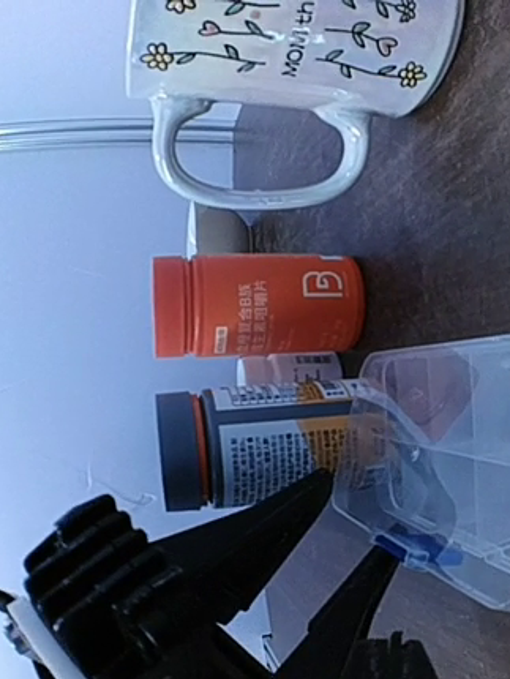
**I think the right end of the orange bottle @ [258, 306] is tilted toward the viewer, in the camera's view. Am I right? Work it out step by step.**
Ends: right [364, 305]; left [153, 310]
Axis, left to right (right, down, forward): (0.99, -0.03, 0.16)
Result: No.

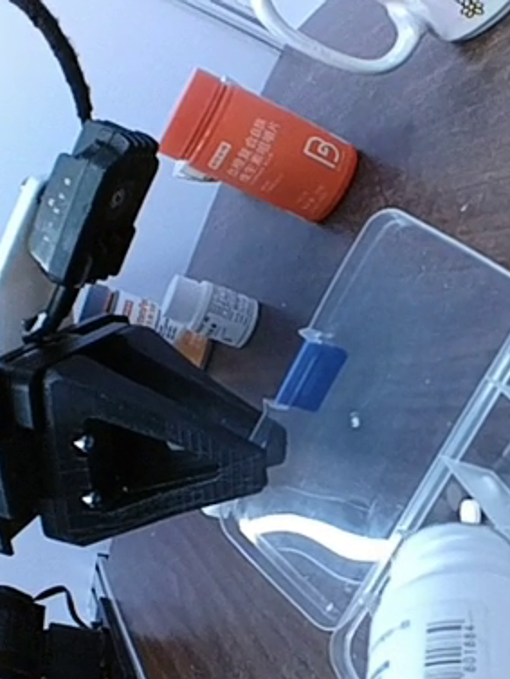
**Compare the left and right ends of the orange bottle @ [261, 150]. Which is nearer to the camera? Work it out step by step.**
Ends: right [345, 193]; left [175, 109]
Axis, left to right (right, down, forward): (0.90, 0.35, 0.28)
Result: The left end.

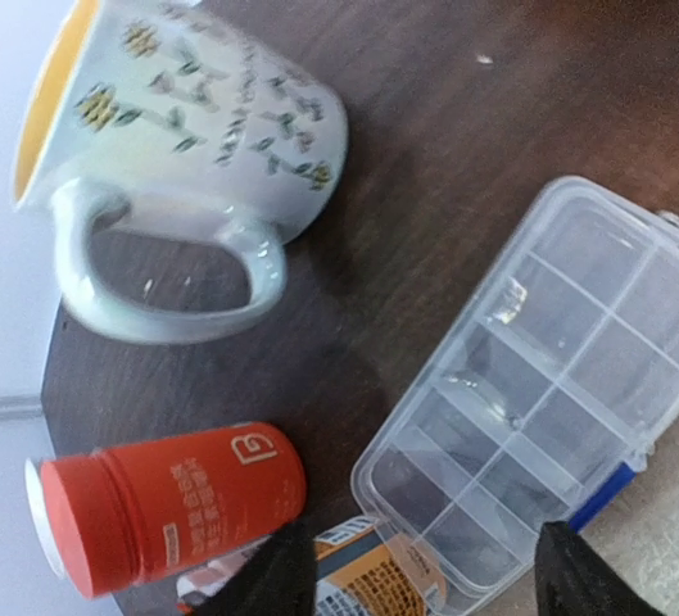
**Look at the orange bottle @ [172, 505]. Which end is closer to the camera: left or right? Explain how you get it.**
Ends: left [40, 541]; right [301, 464]
Axis, right to left (right, down, forward): (-0.63, -0.04, -0.77)
Result: The left end.

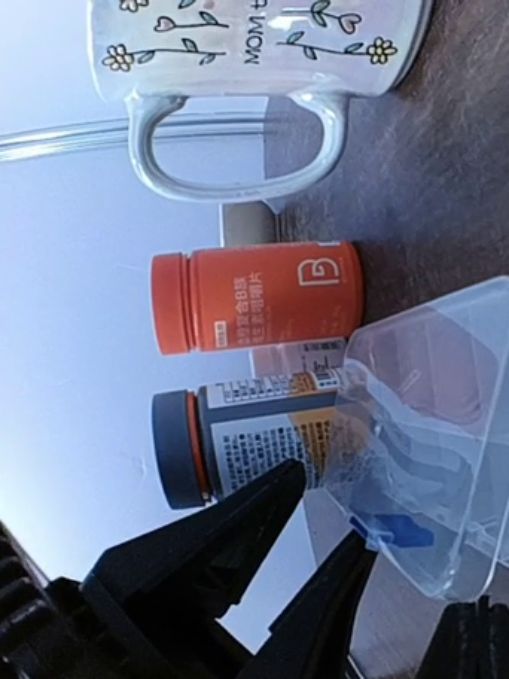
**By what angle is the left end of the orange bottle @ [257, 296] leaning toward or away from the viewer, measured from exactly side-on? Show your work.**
Ends: left [152, 308]; right [363, 288]
Axis, right to left (right, down, forward): (-0.99, 0.11, -0.06)
Result: Toward the viewer by 4 deg.

